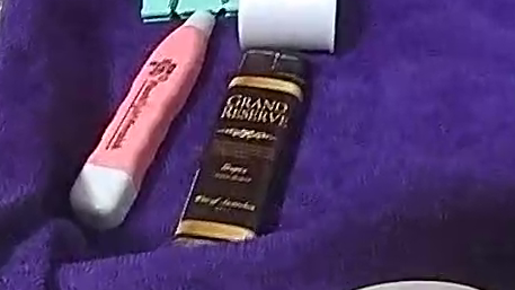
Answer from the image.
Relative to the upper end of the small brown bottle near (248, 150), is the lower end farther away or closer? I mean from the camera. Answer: closer
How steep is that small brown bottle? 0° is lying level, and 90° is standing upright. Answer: 0 degrees
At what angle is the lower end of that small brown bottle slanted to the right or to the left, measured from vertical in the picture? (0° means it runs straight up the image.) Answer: 19 degrees left
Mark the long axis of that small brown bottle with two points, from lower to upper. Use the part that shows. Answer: (215, 252) and (284, 50)
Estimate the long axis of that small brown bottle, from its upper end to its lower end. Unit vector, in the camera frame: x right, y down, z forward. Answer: (-0.24, 0.72, -0.65)
